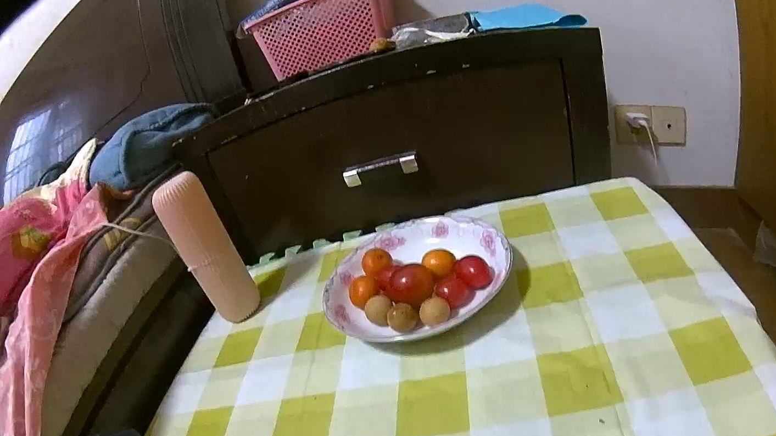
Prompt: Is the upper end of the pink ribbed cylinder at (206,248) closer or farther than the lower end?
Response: Closer.

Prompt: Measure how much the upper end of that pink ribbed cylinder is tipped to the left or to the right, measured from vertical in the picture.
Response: 31° left.

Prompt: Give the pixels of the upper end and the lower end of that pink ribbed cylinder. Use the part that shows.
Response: (167,180) and (249,315)

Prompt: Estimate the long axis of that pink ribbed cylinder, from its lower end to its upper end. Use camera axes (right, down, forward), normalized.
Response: [-0.29, -0.85, -0.44]

